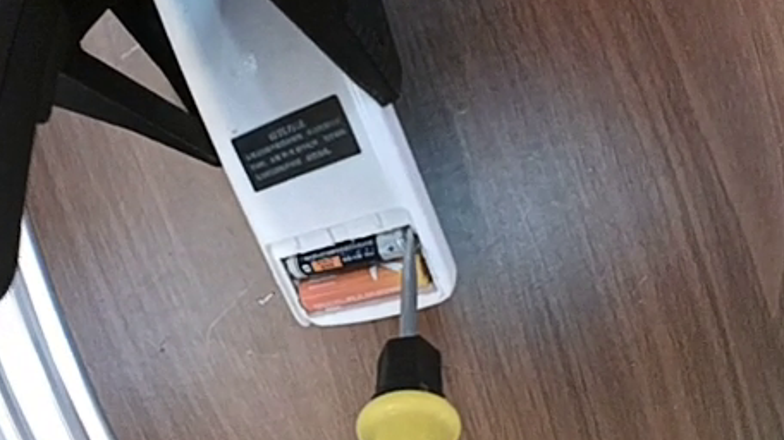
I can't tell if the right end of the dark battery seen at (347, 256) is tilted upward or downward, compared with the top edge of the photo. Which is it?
up
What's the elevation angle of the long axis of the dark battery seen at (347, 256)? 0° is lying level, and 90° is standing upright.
17°
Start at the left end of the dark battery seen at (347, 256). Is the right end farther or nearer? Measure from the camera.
nearer
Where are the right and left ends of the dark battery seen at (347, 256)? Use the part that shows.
(408, 243) and (285, 269)
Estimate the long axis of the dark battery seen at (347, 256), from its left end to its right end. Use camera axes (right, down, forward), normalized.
x=0.92, y=-0.22, z=-0.32
